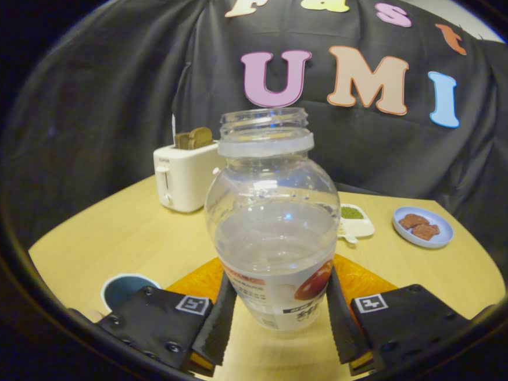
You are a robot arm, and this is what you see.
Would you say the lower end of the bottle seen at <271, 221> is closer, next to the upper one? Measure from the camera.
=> No
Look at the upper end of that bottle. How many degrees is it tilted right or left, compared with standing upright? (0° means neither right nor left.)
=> 9° left
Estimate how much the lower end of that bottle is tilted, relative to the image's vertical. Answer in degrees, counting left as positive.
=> -7
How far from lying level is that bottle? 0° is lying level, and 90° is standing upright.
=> 69°
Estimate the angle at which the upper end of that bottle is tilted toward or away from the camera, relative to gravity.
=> 20° away from the camera
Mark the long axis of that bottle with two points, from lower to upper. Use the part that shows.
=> <287, 330> and <260, 109>
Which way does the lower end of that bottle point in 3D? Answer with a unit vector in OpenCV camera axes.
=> x=0.10, y=0.99, z=0.10
